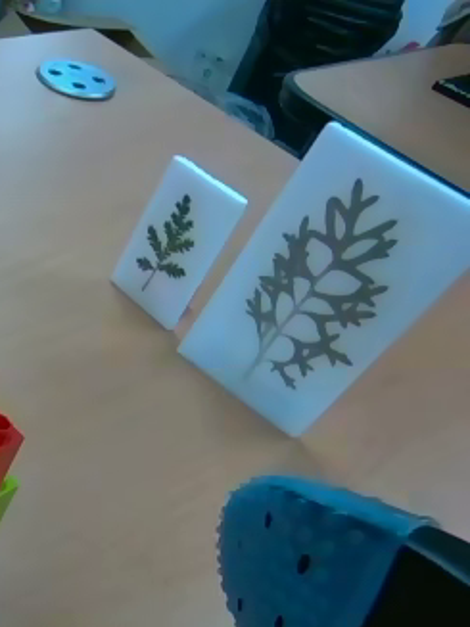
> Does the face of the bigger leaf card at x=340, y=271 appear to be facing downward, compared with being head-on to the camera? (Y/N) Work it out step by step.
Normal (right, down, forward): (-0.44, 0.29, -0.85)
Result: Y
